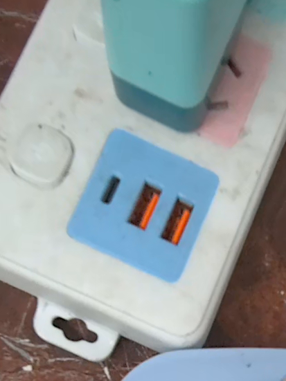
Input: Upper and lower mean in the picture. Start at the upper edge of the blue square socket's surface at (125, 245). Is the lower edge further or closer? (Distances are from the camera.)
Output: Closer.
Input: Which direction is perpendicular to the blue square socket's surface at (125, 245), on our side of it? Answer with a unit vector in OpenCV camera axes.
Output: (-0.05, -0.46, -0.89)
